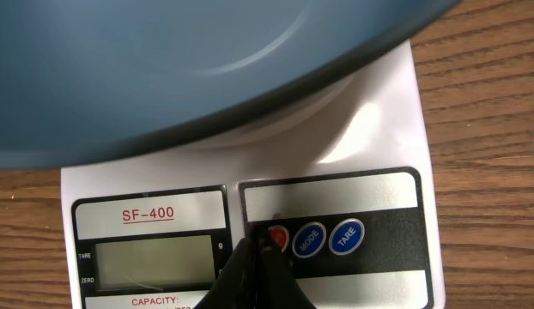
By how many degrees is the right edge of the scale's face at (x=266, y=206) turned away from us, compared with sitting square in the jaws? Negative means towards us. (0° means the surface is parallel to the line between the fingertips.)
-6
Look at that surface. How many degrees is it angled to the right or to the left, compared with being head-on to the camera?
5 degrees to the left
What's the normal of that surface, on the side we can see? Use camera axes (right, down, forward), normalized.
(-0.08, -0.03, -1.00)
